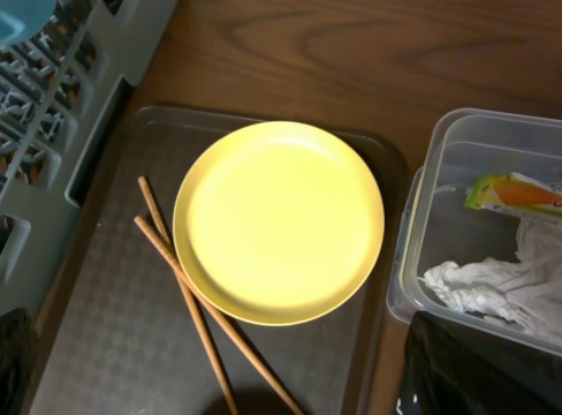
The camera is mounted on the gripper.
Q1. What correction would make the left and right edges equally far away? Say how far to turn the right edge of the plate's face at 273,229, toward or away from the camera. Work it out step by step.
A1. Normal (right, down, forward): x=-0.09, y=-0.27, z=-0.96
Result: turn it away from the camera by 7°

